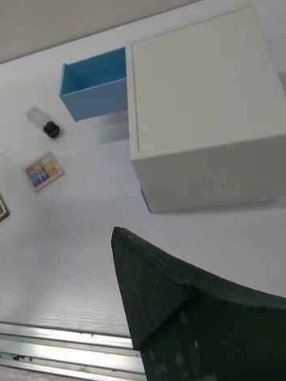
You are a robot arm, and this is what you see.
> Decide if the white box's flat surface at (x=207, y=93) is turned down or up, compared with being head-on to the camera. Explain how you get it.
Normal (right, down, forward): x=-0.17, y=-0.47, z=-0.87
Result: Up
